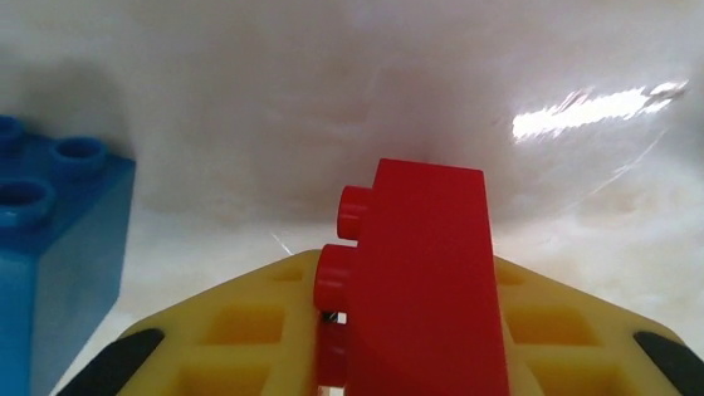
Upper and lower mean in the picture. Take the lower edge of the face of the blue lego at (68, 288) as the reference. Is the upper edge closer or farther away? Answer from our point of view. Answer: closer
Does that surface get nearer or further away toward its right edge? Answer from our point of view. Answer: further away
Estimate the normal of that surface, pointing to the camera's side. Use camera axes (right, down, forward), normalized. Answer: [0.97, 0.25, 0.05]
